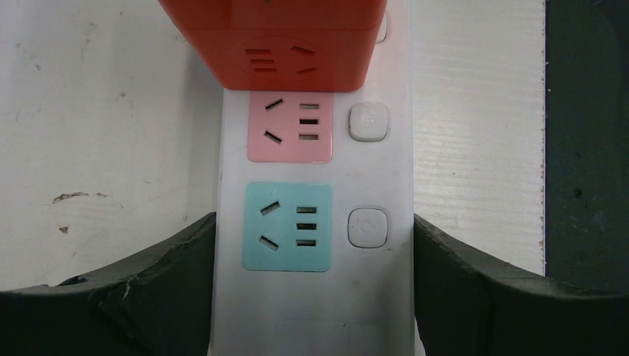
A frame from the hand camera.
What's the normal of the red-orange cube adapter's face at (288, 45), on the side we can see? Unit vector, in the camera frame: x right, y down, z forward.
[-0.01, 0.98, -0.22]
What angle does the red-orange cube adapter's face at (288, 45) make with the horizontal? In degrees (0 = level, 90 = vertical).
85°
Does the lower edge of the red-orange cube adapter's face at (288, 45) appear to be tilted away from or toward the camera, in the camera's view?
away
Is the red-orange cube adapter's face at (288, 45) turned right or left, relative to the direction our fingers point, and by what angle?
1° left
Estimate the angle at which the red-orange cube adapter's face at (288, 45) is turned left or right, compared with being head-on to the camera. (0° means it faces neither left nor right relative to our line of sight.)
5° left
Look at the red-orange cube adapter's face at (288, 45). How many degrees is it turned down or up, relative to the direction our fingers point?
28° down
